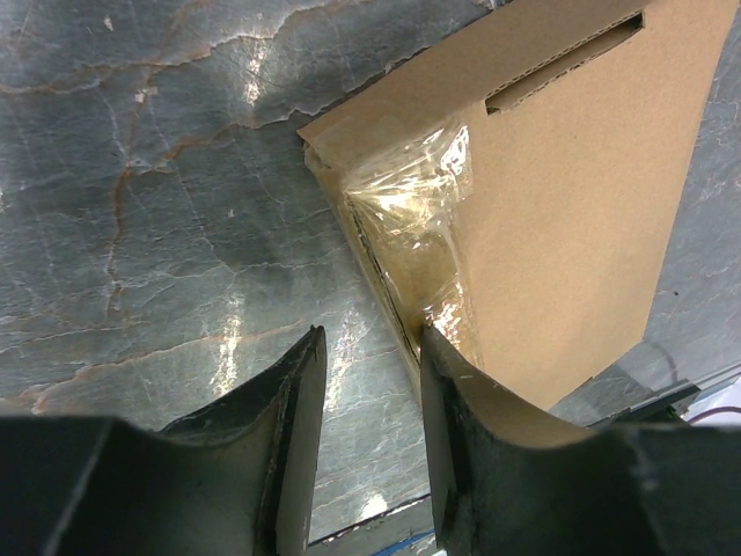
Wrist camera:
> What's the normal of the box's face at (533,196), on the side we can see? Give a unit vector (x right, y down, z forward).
x=0.48, y=0.56, z=-0.67
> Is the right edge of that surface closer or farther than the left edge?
farther
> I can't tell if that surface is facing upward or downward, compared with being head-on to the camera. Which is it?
downward
